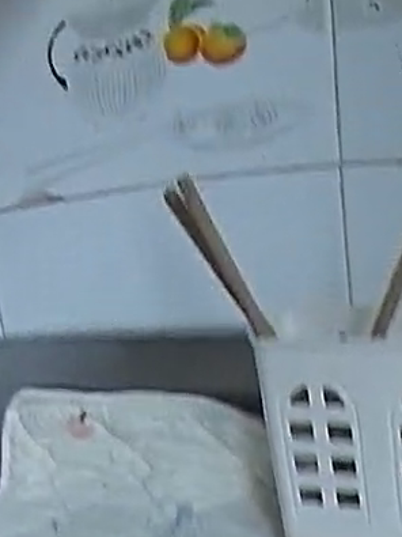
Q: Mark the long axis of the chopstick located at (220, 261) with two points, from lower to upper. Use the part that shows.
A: (269, 340) and (172, 182)
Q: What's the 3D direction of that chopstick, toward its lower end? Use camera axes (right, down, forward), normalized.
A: (0.53, 0.83, 0.15)
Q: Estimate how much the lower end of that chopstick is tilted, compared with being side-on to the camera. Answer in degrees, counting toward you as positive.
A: -9
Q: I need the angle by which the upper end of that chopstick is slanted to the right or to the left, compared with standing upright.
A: 23 degrees left
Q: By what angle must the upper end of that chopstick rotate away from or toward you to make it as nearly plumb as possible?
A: turn it 1 degree away from me
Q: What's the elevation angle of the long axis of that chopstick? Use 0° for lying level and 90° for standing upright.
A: 67 degrees
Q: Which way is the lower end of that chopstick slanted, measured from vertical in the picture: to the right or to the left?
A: right
